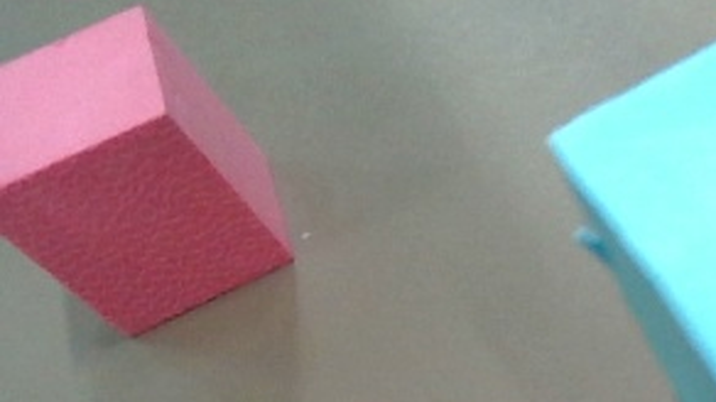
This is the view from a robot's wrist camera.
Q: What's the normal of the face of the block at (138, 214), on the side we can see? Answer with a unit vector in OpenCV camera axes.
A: x=0.17, y=0.56, z=-0.81
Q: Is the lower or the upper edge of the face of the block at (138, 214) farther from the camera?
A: the lower edge
